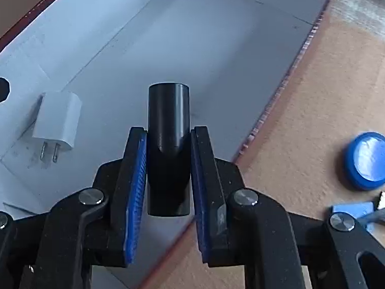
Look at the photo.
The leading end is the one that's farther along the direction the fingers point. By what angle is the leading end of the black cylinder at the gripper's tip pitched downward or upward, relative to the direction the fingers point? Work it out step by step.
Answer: Ends: upper (166, 83); lower (171, 216)
Axis, lower to upper (right, down, forward): [-0.05, -1.00, -0.02]
Fingers: [-0.07, -0.52, 0.85]
Result: 60 deg upward
